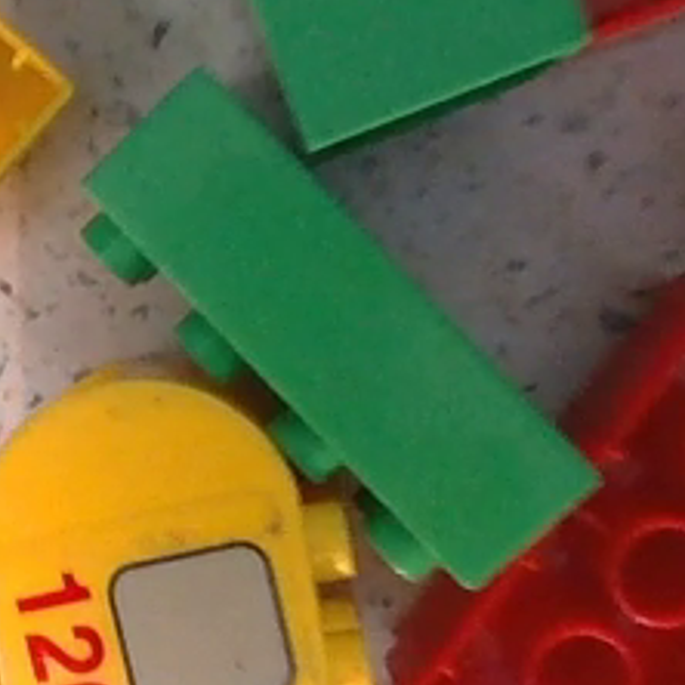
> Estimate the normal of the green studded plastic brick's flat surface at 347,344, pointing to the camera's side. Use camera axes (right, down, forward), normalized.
[0.05, 0.10, -0.99]
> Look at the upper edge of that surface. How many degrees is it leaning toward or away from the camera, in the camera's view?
6 degrees toward the camera
